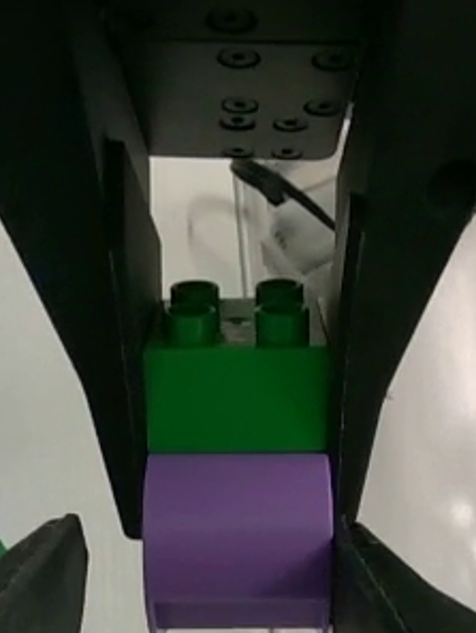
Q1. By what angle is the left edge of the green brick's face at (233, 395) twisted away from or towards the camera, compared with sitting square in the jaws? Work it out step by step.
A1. Normal (right, down, forward): x=-0.03, y=0.25, z=-0.97
Line between the fingertips: x=1.00, y=-0.01, z=0.00
Result: 2 degrees away

